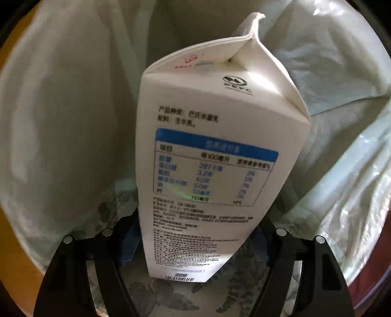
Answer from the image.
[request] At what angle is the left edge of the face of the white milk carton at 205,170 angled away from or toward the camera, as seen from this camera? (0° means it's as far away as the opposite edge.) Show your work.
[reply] Normal (right, down, forward): (0.00, 0.44, -0.90)
Result: 4° toward
